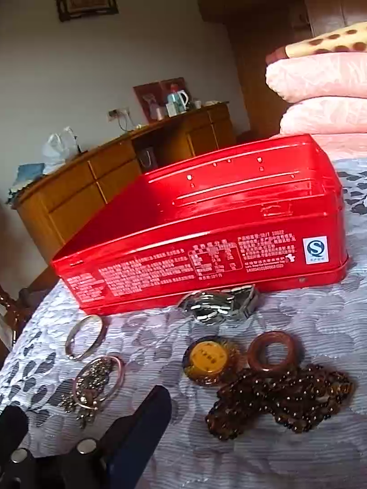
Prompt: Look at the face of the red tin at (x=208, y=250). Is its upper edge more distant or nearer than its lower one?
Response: nearer

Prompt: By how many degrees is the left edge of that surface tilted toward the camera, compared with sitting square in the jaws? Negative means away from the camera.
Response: 0

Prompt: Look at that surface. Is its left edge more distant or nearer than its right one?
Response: more distant

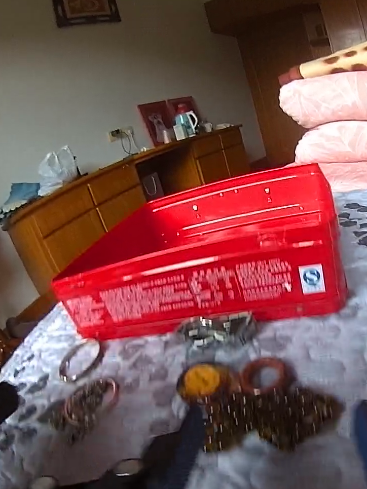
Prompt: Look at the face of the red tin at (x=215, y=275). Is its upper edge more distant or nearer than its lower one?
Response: nearer

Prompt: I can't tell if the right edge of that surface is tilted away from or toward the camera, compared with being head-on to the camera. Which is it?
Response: toward

